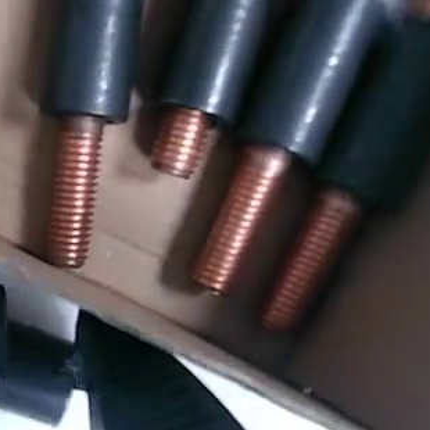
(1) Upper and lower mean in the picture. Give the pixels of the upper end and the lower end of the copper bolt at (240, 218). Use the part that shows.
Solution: (276, 146) and (206, 288)
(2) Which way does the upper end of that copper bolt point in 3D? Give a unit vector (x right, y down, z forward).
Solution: (0.42, -0.90, -0.10)
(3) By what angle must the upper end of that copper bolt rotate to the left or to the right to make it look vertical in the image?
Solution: Turn it left by 26 deg
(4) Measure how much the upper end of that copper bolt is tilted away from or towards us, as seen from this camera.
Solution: Towards by 5 deg
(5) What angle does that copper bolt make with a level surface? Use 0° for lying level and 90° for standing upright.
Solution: 10 deg
